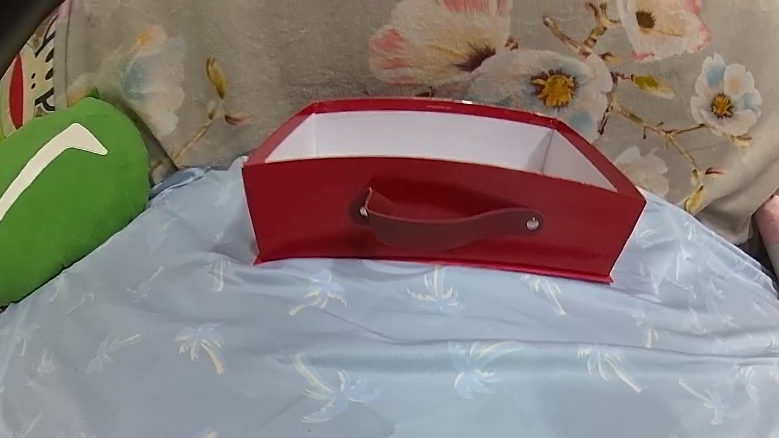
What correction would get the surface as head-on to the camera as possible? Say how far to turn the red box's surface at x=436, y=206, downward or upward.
Turn it upward by 26°.
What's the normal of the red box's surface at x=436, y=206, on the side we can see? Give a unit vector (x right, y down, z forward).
(-0.04, 0.47, -0.88)
